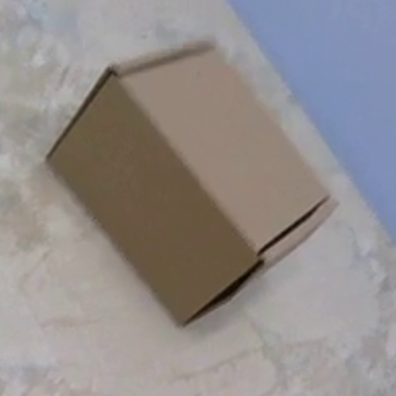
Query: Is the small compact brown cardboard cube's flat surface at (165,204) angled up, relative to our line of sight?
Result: No
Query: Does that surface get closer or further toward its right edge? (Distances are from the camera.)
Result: Closer
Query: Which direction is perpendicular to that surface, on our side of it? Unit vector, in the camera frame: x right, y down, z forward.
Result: [-0.44, 0.24, -0.86]
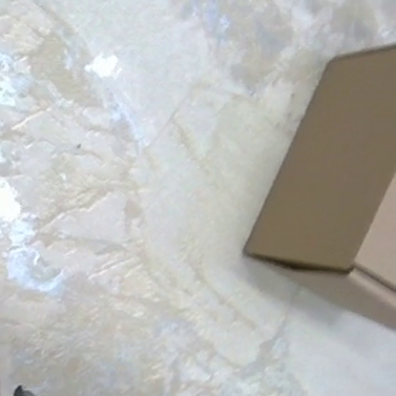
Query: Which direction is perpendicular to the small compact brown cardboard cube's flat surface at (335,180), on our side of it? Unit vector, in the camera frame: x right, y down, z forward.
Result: [-0.66, -0.40, -0.64]
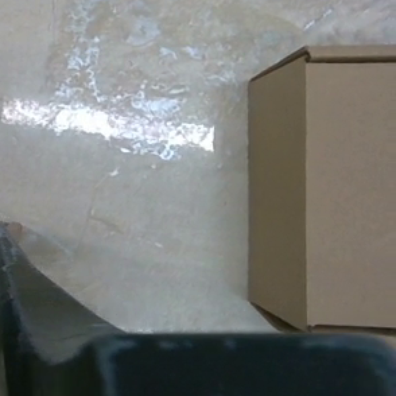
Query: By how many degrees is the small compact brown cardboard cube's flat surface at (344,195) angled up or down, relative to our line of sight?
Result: Down by 1°
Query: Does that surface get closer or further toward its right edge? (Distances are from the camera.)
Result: Further
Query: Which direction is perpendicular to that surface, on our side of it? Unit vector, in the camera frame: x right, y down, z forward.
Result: [0.24, 0.02, -0.97]
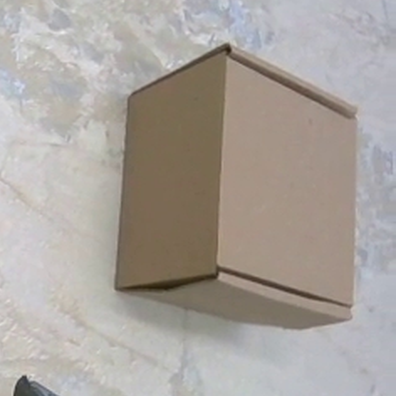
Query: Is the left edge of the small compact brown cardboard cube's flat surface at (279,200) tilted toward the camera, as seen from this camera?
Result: Yes
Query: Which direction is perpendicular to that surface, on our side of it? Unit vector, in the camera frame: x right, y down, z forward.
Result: [0.77, -0.21, -0.61]
